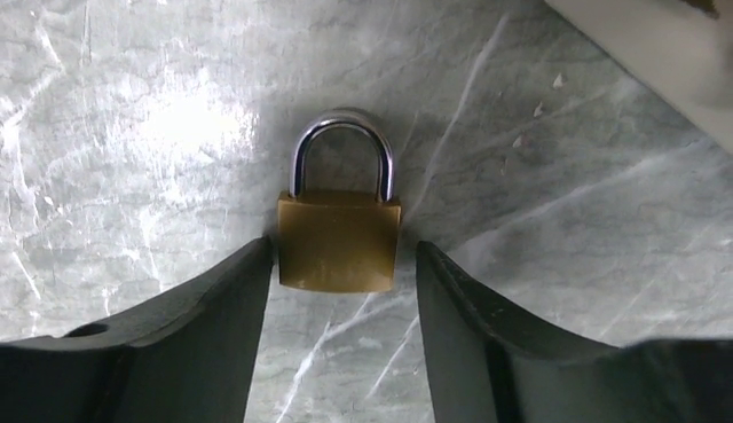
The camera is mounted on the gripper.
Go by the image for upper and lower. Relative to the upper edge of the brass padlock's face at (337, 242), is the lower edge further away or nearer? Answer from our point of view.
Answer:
Further away.
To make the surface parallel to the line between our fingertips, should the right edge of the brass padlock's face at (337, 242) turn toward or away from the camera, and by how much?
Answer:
Turn it 1 deg toward the camera.
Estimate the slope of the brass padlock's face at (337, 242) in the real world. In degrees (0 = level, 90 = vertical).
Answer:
7 deg.
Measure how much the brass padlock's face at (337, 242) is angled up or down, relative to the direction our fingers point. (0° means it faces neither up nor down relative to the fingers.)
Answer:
31 deg up.
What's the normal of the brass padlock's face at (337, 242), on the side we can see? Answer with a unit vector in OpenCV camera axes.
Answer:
(0.01, 0.38, -0.92)
